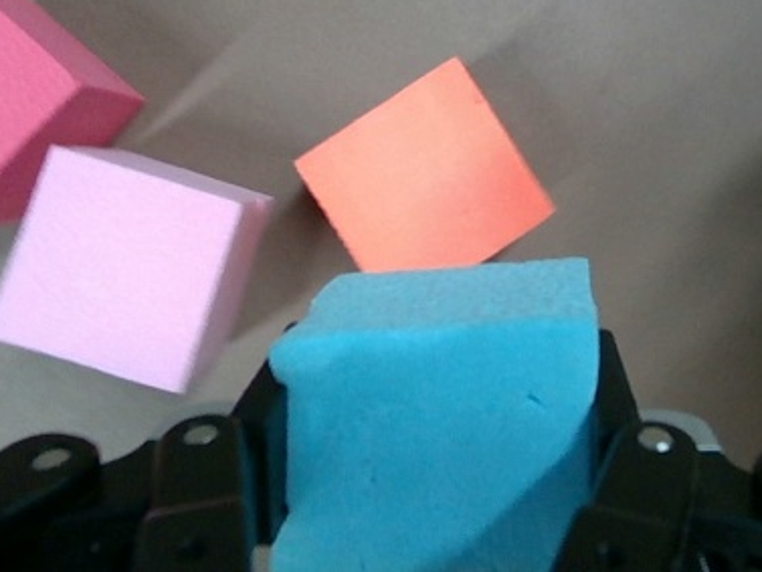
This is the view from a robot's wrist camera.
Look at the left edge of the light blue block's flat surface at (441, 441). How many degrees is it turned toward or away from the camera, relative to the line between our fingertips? 2 deg away.
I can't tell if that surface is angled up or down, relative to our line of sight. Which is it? Down.
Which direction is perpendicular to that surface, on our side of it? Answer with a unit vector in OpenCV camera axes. (-0.19, 0.22, -0.96)
